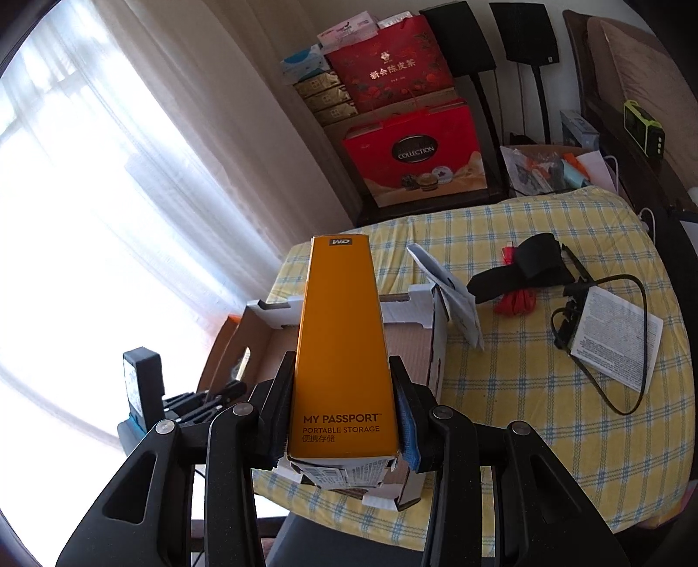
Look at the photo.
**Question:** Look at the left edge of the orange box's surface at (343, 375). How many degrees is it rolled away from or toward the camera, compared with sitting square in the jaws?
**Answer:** 4 degrees away

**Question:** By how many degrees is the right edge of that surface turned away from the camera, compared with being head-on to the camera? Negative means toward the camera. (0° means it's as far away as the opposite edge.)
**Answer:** -4

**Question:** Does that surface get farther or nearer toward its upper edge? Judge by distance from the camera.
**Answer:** farther

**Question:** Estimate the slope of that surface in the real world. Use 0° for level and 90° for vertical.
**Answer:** 23 degrees

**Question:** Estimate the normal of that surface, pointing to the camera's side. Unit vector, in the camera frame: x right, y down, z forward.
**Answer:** [-0.05, -0.74, -0.67]

